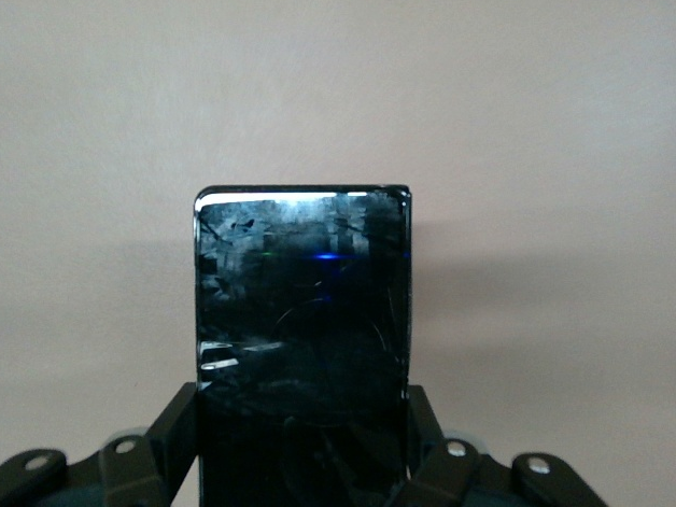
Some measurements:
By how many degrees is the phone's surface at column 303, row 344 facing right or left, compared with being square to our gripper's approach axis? Right by 1 deg
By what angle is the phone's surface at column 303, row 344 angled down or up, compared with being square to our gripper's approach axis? Up by 5 deg
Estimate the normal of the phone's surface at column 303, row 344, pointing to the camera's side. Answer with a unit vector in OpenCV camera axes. x=0.03, y=0.04, z=-1.00
